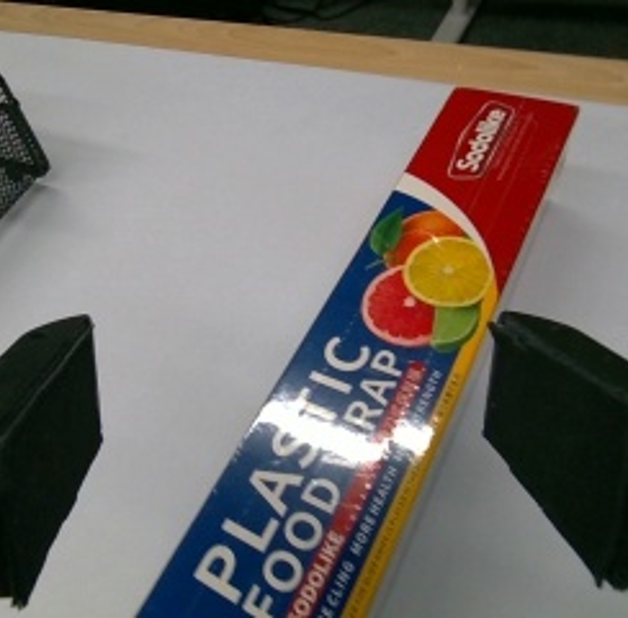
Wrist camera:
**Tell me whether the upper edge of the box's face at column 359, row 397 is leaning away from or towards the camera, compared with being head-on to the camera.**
away

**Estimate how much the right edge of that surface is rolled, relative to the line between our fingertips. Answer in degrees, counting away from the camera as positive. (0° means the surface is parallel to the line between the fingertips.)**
-11

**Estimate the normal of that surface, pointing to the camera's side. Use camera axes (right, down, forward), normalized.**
x=-0.08, y=-0.59, z=-0.81

